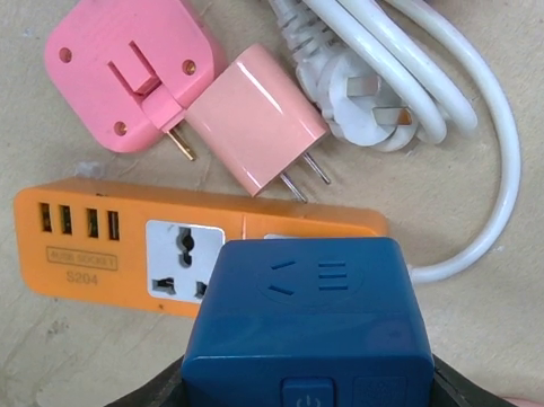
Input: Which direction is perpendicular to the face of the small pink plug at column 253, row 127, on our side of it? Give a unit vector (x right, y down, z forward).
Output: x=-0.24, y=0.16, z=-0.96
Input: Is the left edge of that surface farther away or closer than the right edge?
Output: Farther away
